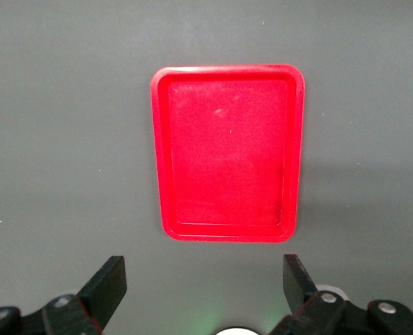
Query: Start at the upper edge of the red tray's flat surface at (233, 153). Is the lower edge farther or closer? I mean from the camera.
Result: farther
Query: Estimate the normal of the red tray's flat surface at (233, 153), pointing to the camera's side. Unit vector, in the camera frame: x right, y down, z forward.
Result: x=-0.13, y=0.28, z=-0.95
